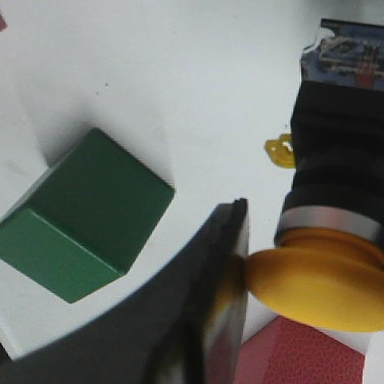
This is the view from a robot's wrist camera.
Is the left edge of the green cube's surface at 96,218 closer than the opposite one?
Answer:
yes
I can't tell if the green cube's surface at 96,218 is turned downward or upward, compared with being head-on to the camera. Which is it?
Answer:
up
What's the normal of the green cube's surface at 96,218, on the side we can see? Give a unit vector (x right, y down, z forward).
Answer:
x=0.46, y=-0.30, z=-0.84
